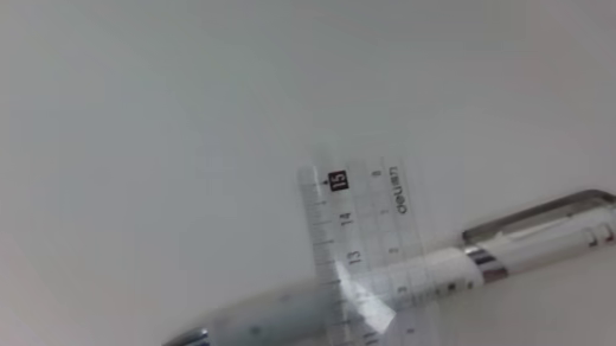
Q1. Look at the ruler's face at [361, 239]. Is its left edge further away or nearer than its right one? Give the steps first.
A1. Normal (right, down, forward): [0.11, -0.23, -0.97]
Result: Nearer

